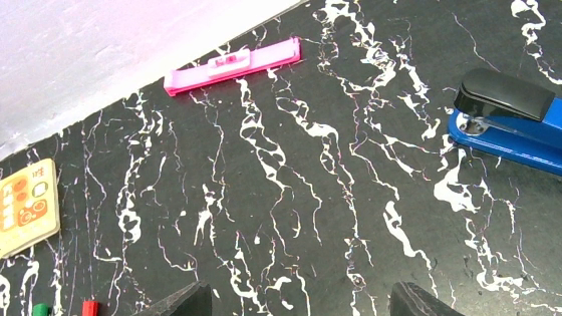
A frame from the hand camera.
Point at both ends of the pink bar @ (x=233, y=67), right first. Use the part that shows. (x=301, y=48) and (x=163, y=86)
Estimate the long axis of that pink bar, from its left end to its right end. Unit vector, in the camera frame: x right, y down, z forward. x=0.95, y=-0.21, z=-0.25
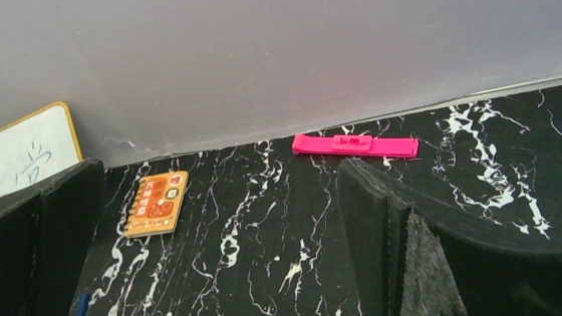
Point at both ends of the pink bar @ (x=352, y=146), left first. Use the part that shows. (x=292, y=143) and (x=418, y=148)
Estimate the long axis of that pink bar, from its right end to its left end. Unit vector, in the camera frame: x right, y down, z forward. x=-0.91, y=-0.05, z=0.41
